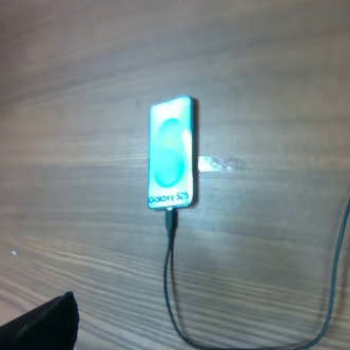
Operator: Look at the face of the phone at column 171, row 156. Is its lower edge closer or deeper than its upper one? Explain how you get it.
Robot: Normal (right, down, forward): x=-0.61, y=-0.20, z=-0.76
Result: Closer.
